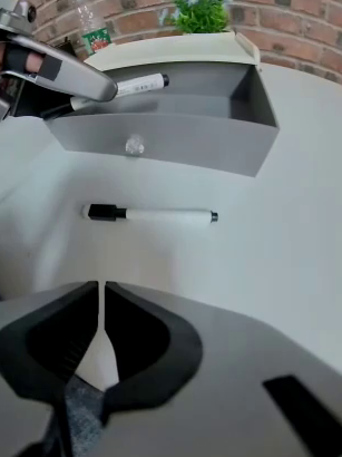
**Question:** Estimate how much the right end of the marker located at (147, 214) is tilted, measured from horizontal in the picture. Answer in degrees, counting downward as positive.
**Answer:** 2

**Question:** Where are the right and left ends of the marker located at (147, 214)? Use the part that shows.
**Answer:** (217, 217) and (81, 211)

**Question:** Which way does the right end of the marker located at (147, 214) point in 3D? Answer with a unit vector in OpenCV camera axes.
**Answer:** [1.00, 0.05, 0.08]

